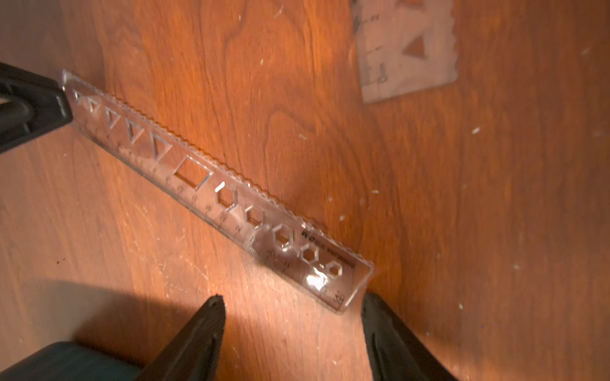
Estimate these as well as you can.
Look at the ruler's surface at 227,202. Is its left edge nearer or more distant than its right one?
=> more distant
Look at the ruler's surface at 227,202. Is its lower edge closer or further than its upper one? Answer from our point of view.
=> further
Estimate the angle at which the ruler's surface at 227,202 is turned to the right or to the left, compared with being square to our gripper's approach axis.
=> left by 18°
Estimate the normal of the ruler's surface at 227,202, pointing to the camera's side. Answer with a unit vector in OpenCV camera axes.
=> (-0.27, 0.19, -0.94)
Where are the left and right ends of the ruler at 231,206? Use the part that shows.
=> 52,83 and 361,296
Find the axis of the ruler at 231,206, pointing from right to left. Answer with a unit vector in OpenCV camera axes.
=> (-0.86, -0.49, 0.15)
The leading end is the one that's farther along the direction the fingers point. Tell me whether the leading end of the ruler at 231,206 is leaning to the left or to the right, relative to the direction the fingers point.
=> left
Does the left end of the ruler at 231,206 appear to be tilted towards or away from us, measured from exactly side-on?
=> away
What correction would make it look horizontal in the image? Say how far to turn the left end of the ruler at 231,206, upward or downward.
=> turn it down by 34°
